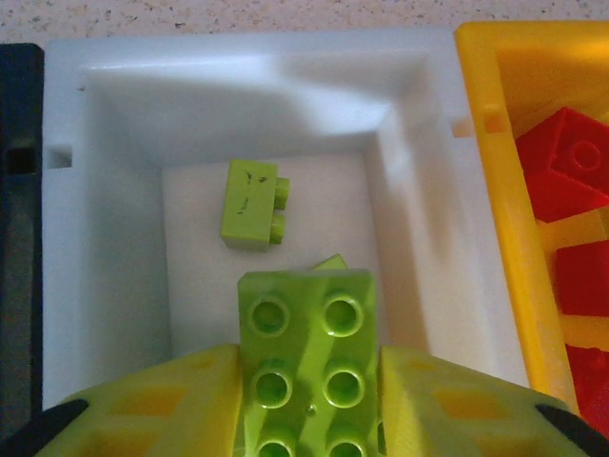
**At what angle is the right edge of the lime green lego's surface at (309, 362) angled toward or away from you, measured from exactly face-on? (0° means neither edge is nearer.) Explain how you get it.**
Normal (right, down, forward): x=0.01, y=0.06, z=-1.00
Result: away by 1°

